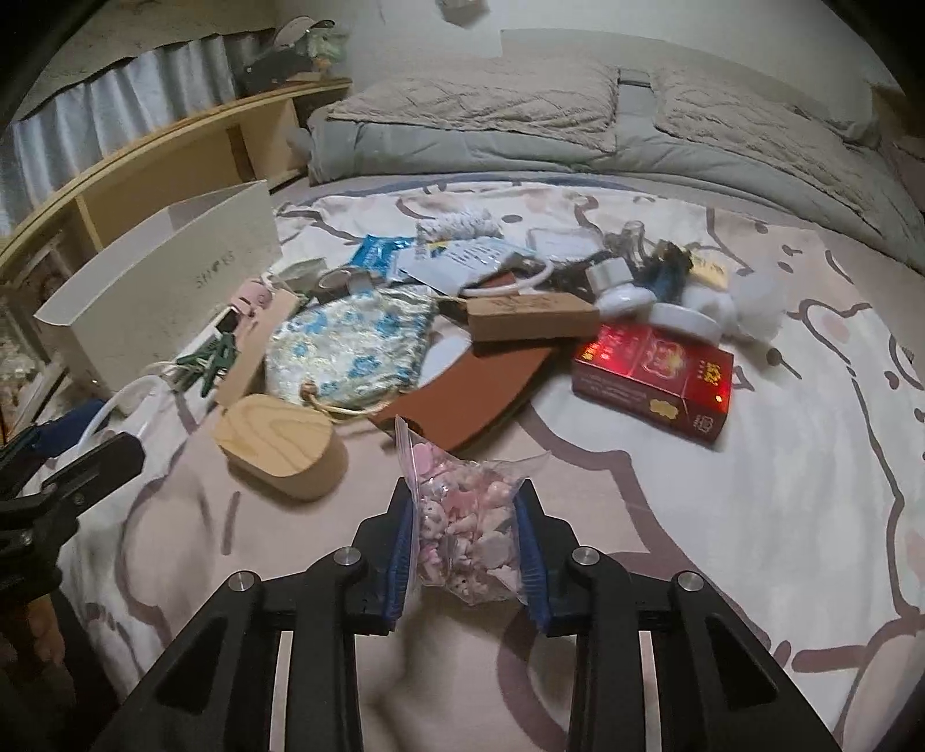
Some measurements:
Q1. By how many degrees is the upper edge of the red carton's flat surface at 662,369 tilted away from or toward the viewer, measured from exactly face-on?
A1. Away by 50°.

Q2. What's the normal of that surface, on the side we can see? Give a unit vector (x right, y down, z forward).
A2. (-0.17, -0.74, -0.65)

